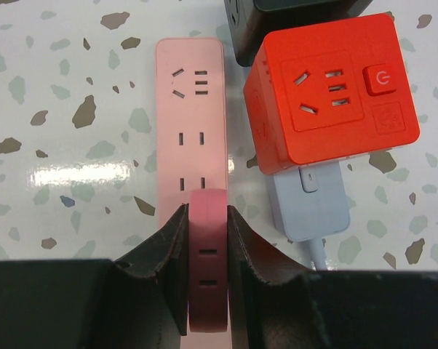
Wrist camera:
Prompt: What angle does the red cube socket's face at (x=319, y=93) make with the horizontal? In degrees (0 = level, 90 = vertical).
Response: 2°.

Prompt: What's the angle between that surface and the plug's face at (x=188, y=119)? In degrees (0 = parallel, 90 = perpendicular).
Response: 1°.

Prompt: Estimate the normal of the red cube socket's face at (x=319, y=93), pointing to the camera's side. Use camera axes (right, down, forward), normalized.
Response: [0.04, -0.06, -1.00]

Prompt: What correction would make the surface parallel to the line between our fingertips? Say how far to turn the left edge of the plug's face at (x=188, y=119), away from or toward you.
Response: 0°.

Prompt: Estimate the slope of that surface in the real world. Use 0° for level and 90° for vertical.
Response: 2°.

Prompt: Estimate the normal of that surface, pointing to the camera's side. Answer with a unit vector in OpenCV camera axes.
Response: [0.03, -0.06, -1.00]

